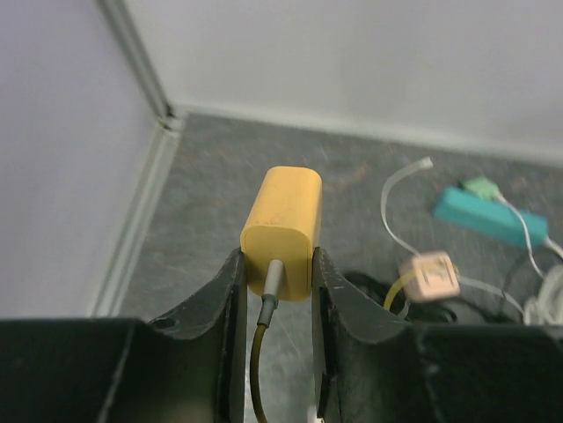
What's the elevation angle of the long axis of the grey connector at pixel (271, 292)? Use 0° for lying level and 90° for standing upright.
24°
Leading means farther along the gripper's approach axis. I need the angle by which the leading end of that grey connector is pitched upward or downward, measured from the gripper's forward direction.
8° down
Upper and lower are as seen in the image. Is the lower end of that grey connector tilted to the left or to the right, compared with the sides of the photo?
left
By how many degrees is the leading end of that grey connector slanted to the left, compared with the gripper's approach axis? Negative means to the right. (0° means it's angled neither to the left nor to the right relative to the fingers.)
-9
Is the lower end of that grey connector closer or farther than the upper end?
closer
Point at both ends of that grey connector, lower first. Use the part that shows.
(263, 325) and (278, 259)
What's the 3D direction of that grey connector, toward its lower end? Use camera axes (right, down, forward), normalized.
x=-0.16, y=0.67, z=-0.73
